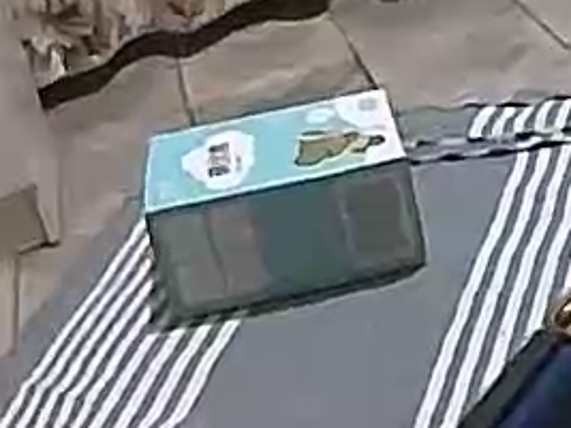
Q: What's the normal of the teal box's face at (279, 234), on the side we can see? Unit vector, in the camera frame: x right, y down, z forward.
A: x=0.02, y=0.38, z=-0.93
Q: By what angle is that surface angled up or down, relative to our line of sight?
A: 23 degrees down
